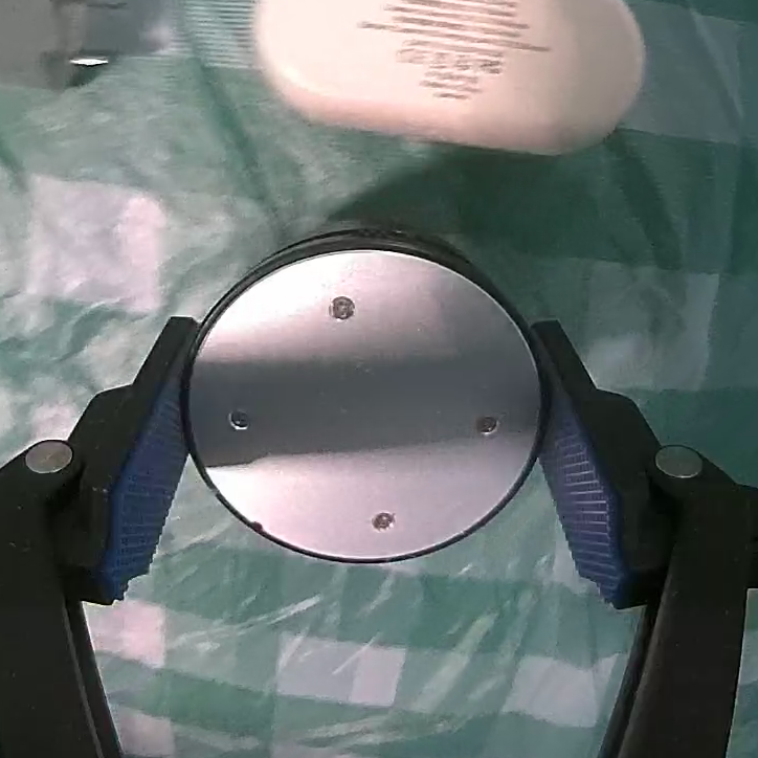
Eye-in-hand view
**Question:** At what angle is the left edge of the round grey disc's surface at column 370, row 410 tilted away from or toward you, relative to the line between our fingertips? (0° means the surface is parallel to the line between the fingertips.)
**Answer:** 1° away from me

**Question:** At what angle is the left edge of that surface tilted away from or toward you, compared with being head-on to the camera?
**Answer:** 0°

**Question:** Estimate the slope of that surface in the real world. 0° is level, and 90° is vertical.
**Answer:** 5°

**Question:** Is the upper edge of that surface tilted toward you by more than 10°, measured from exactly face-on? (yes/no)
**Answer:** yes

